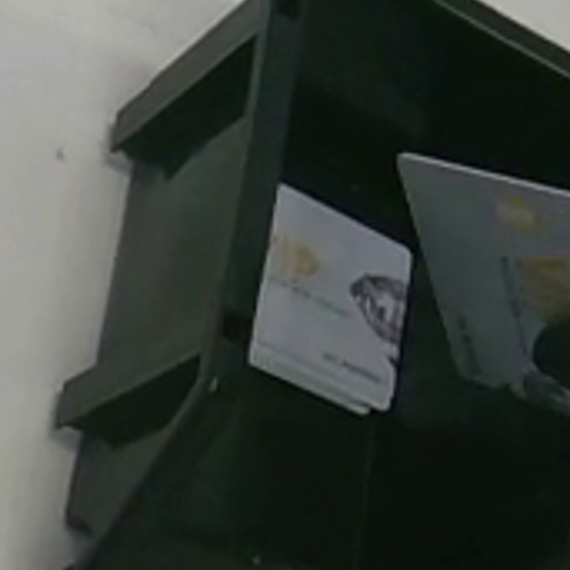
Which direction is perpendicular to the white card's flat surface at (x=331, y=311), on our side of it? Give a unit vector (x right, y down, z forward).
(0.60, -0.30, -0.74)
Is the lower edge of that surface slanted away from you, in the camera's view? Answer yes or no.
no
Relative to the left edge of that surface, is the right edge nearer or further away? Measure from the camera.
further away
